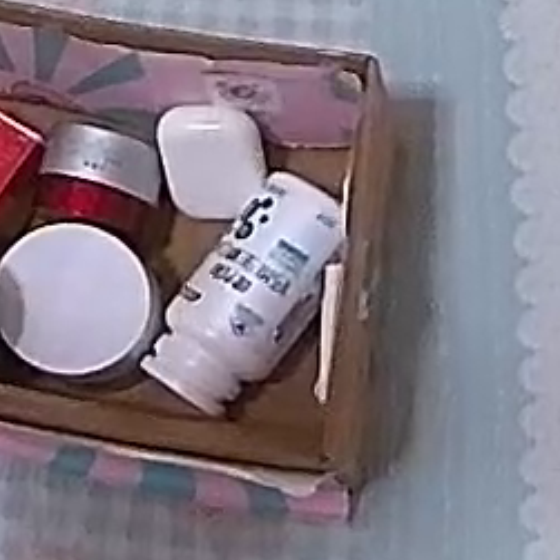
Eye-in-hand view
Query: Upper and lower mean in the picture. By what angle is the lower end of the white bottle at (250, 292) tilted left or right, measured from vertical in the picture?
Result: 35 degrees left
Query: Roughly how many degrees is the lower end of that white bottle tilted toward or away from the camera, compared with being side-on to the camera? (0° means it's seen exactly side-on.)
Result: 2 degrees away
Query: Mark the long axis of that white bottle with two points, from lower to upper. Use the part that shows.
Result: (178, 393) and (322, 188)
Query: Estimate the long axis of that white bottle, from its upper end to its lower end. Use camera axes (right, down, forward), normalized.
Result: x=-0.55, y=0.84, z=0.02
